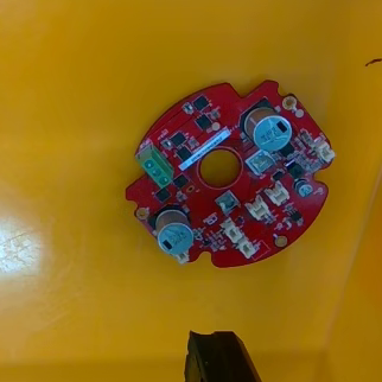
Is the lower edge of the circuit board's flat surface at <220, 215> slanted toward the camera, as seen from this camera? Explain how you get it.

Normal (right, down, forward): [0.15, 0.41, -0.90]
Result: no

